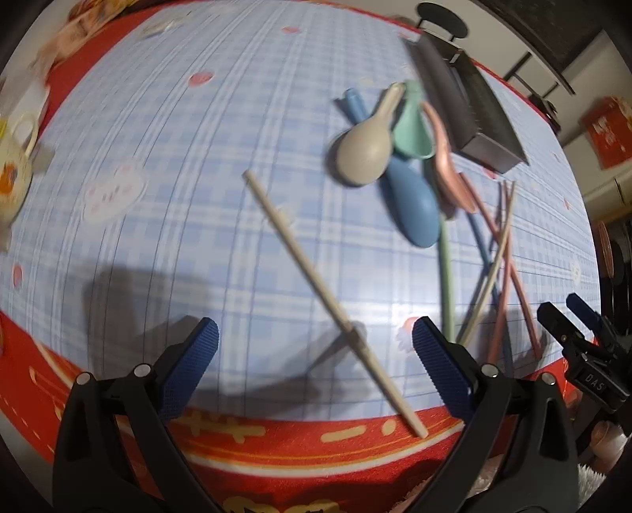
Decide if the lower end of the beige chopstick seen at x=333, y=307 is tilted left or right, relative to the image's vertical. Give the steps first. Ends: lower x=424, y=438; upper x=245, y=171
Result: Right.
